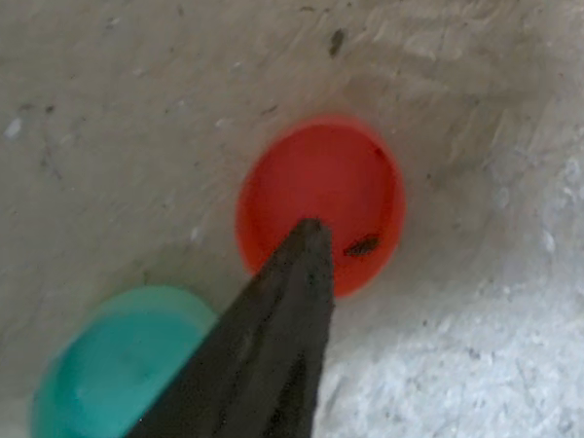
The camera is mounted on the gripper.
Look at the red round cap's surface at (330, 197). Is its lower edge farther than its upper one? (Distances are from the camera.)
yes
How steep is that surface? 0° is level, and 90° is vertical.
0°
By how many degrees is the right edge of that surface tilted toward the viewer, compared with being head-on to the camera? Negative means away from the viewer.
0
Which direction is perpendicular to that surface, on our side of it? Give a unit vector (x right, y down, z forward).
x=-0.04, y=0.34, z=-0.94
